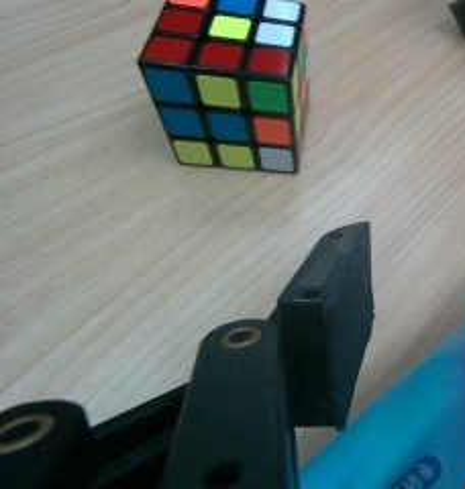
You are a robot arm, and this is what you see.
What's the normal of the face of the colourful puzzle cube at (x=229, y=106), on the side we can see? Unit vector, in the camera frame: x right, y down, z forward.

x=-0.18, y=0.83, z=-0.52

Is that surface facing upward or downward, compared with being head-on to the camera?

Down

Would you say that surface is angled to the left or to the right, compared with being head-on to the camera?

Left

